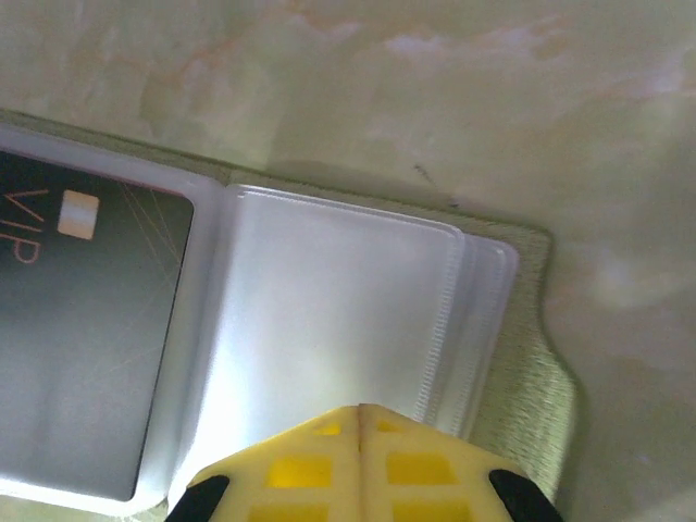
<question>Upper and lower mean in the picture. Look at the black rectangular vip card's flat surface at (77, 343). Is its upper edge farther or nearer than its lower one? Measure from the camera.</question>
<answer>nearer</answer>
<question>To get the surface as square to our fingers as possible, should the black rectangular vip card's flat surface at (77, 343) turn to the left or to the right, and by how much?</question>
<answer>turn it to the left by 1 deg</answer>
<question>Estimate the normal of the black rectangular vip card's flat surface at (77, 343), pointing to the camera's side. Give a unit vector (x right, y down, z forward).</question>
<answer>x=0.01, y=0.15, z=-0.99</answer>
